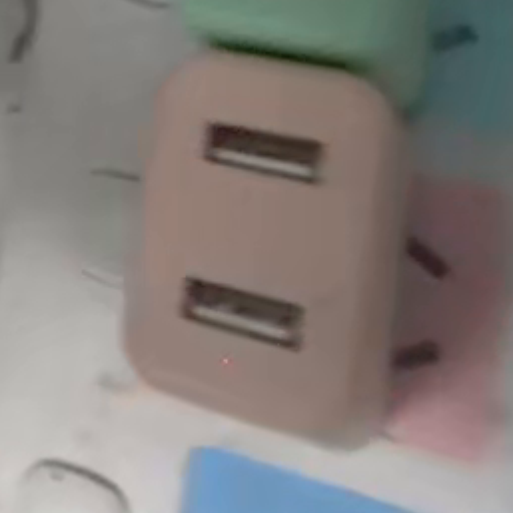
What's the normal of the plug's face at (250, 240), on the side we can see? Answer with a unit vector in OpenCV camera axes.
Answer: x=-0.11, y=-0.08, z=-0.99
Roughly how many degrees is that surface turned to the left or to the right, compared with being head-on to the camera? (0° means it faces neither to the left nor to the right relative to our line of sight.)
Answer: 7° left
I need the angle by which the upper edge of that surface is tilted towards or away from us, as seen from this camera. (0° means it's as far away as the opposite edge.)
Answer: 5° away
